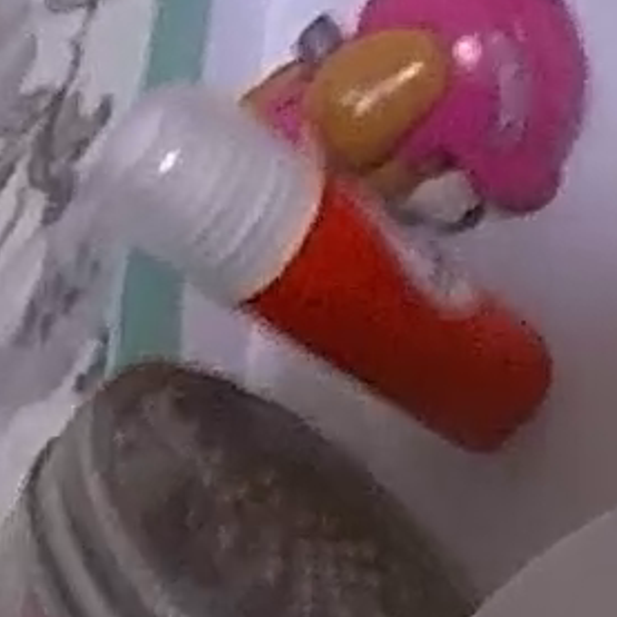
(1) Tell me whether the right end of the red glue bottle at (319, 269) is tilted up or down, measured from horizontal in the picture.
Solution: Down.
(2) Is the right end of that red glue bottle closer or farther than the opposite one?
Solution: Farther.
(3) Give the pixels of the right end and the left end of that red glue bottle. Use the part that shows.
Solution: (527, 423) and (117, 115)
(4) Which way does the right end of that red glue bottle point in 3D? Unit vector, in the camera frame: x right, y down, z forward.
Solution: (0.69, 0.48, 0.54)
